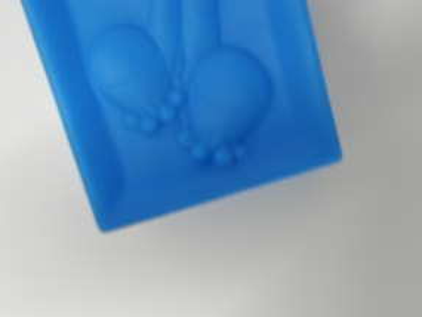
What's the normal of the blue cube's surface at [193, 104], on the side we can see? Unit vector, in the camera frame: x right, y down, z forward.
x=-0.04, y=0.03, z=-1.00
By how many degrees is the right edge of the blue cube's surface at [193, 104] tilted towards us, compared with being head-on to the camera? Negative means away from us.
3
